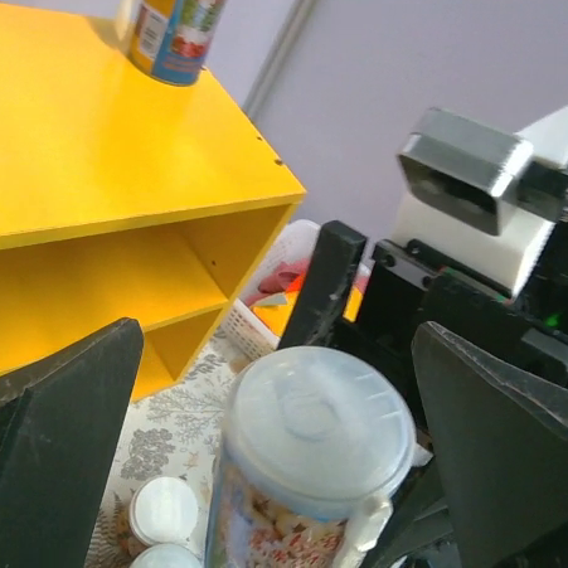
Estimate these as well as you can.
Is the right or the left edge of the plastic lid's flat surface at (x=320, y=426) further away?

right

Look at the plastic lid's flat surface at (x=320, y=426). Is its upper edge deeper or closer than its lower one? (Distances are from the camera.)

deeper

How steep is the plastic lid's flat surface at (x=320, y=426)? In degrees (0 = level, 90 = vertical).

21 degrees

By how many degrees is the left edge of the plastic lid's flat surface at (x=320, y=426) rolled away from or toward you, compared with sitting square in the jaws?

toward by 8 degrees

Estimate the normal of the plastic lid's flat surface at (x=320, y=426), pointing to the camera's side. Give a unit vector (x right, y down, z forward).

x=0.15, y=-0.79, z=-0.59

